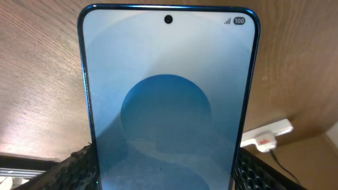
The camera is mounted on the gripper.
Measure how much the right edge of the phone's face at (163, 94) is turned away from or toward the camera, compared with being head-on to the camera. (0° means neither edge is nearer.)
toward by 3°
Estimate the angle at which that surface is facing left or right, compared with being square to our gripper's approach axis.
left by 1°
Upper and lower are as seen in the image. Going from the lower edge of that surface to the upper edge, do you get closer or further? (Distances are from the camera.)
closer
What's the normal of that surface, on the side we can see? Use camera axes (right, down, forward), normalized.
(-0.02, 0.30, -0.95)
